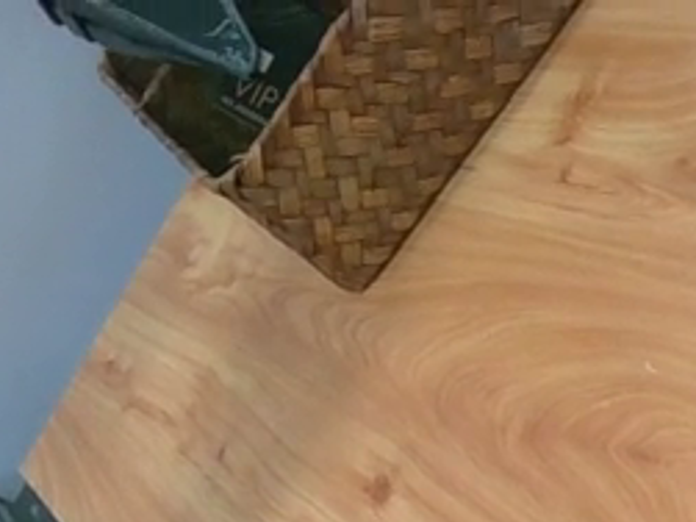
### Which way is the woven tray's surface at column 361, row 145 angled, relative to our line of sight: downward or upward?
Downward

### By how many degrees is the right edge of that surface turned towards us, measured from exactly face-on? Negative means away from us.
-22

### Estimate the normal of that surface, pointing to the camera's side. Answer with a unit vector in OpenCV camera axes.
x=0.35, y=0.32, z=-0.88

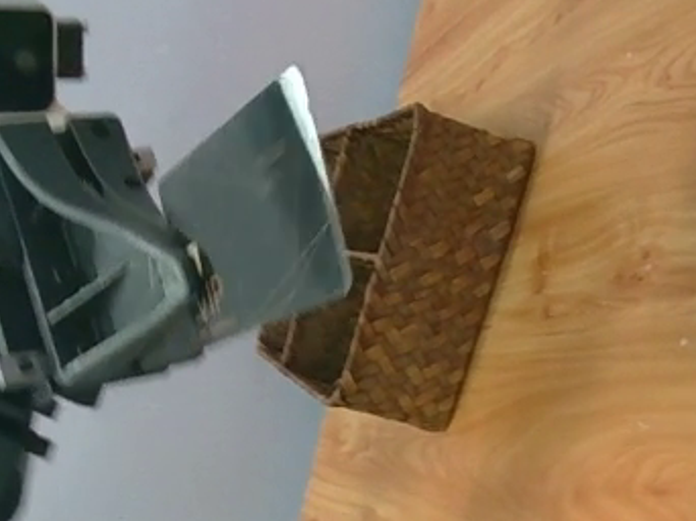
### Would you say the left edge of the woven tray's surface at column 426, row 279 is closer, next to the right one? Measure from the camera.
Yes

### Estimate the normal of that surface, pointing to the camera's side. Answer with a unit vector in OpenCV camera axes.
x=0.31, y=0.05, z=-0.95

